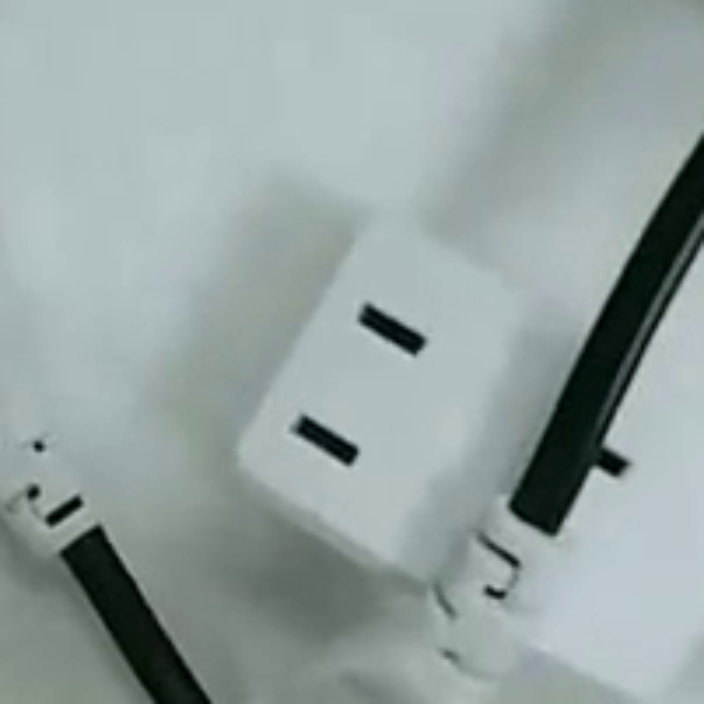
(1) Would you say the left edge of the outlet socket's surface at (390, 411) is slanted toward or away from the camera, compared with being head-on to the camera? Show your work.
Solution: Normal (right, down, forward): x=-0.18, y=-0.06, z=-0.98
Result: away
